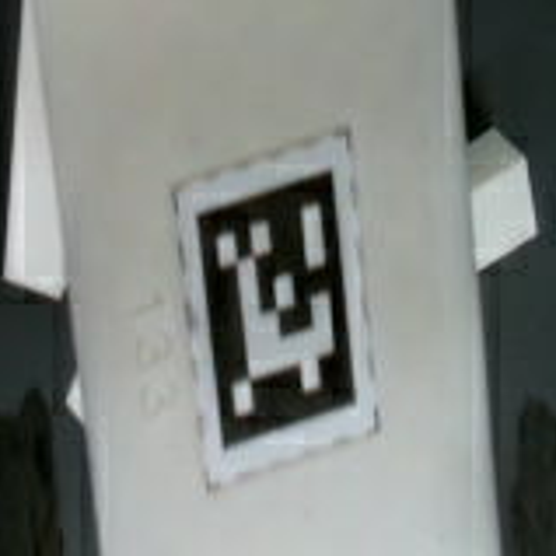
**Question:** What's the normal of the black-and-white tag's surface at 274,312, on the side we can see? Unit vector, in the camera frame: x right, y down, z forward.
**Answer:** [0.09, 0.20, -0.98]

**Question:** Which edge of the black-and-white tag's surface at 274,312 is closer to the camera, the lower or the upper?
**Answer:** The upper edge

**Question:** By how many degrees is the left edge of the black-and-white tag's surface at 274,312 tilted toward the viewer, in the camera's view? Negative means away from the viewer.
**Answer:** 5

